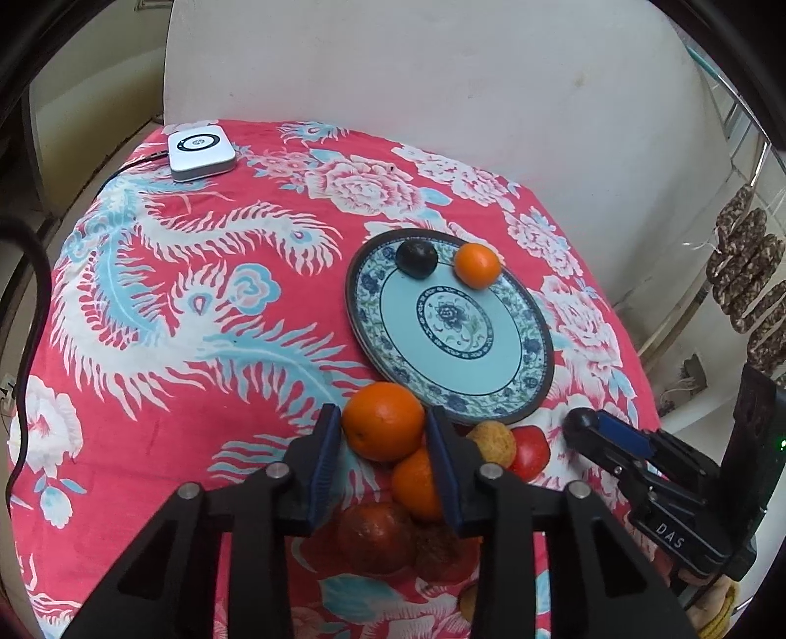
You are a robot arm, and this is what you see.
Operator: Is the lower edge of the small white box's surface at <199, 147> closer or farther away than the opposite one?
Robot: closer
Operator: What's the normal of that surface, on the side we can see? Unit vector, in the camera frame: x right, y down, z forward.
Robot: [0.36, -0.53, -0.77]
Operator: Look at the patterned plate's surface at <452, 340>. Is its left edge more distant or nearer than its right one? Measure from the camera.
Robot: nearer
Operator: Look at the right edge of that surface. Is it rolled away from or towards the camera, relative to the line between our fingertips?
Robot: away
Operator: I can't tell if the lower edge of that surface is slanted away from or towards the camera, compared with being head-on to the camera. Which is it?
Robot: towards
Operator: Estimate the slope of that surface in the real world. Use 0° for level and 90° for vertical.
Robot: 2°
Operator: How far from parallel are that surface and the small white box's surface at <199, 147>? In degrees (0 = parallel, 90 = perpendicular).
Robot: 3°
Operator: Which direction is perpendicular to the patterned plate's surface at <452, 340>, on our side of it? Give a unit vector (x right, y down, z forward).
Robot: [0.34, -0.58, -0.74]
